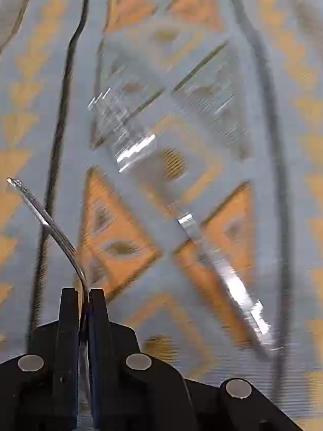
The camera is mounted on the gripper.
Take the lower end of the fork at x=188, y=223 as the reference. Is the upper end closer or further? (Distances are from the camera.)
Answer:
Further
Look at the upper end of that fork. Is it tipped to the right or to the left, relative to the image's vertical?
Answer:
To the left
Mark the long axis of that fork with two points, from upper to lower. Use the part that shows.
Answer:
x=91, y=100 and x=273, y=353
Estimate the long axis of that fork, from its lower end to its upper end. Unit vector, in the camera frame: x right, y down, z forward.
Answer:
x=-0.57, y=-0.79, z=0.23
